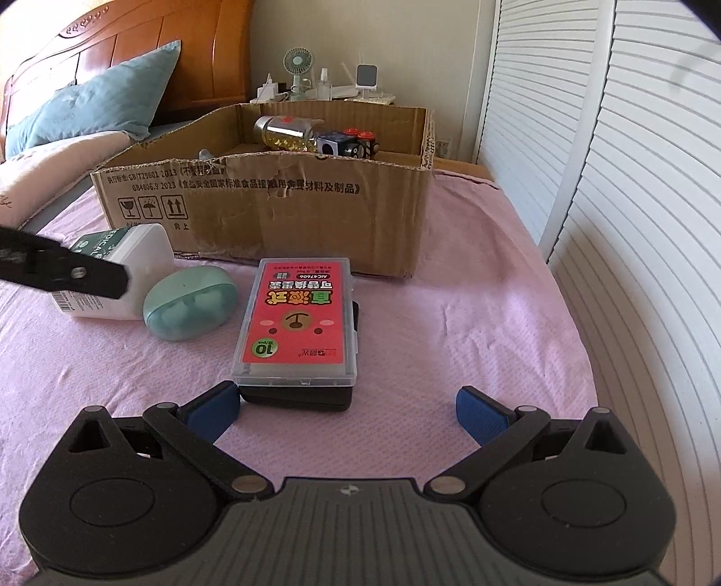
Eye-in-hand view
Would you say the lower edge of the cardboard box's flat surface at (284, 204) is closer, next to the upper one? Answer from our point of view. no
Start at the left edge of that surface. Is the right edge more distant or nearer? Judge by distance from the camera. nearer
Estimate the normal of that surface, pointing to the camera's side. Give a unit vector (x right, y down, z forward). [-0.17, 0.64, -0.75]
